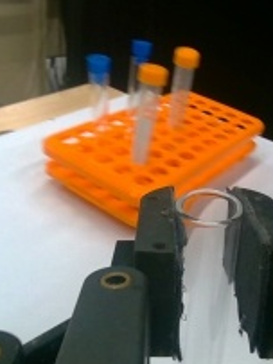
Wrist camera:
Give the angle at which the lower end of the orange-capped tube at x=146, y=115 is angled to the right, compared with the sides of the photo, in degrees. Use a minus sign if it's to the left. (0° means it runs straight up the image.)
-10
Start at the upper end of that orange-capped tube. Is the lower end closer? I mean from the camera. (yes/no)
no
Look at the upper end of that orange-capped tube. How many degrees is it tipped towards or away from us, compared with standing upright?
away from us by 3°
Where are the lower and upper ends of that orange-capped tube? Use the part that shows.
x=137, y=163 and x=155, y=64
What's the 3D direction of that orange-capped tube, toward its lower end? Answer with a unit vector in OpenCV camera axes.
x=-0.15, y=0.86, z=0.49
